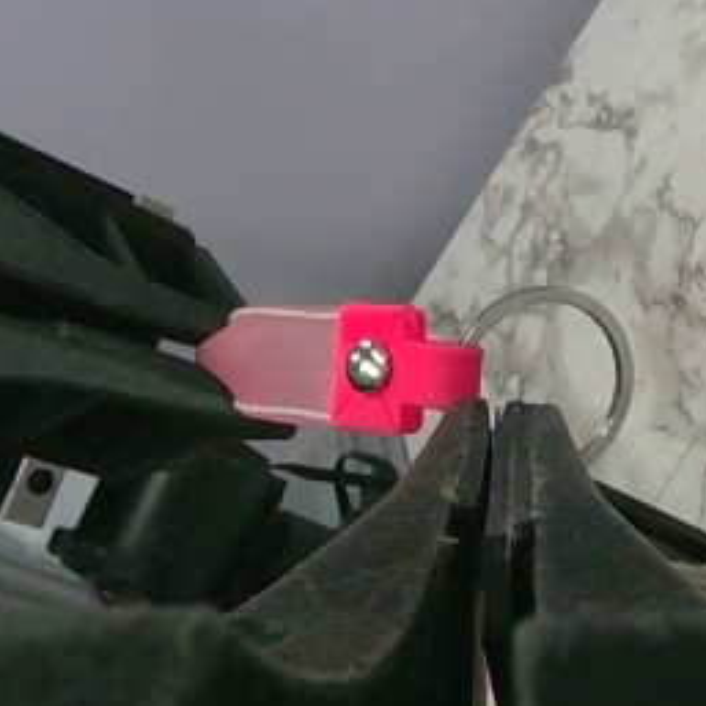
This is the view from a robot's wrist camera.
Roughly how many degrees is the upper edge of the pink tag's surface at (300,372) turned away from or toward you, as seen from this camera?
5° toward
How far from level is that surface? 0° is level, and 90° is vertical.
43°
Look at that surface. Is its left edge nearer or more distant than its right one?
more distant
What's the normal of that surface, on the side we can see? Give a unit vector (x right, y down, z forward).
(-0.65, 0.05, -0.76)
